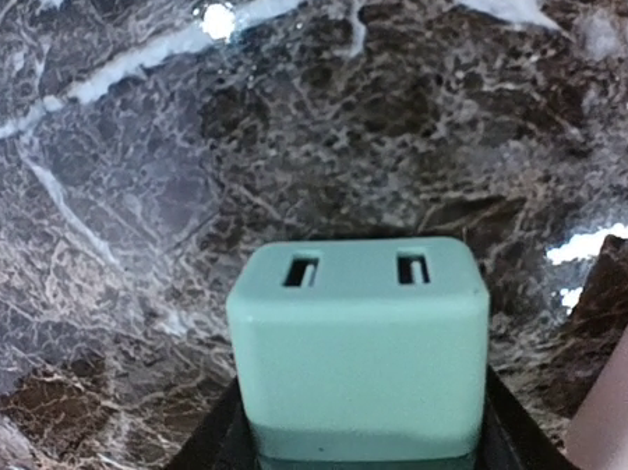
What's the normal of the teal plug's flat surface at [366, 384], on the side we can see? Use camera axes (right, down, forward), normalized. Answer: [-0.13, 0.32, -0.94]
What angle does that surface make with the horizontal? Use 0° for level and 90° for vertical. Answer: 6°
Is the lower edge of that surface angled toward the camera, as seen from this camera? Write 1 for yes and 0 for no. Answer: 0
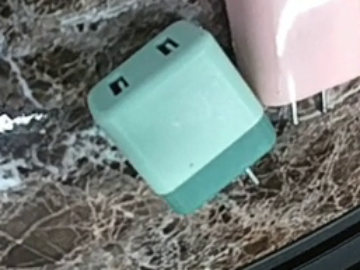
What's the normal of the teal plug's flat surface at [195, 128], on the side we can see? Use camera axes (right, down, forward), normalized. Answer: [0.29, 0.37, -0.88]
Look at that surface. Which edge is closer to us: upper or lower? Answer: upper
